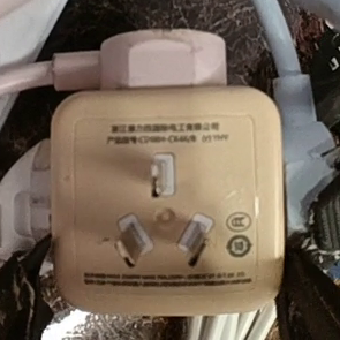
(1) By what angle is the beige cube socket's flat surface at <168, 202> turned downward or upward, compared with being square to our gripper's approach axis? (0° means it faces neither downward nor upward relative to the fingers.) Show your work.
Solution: Normal (right, down, forward): (-0.02, 0.02, -1.00)
Fingers: (-0.02, -0.63, 0.78)
Result: Up by 38°.
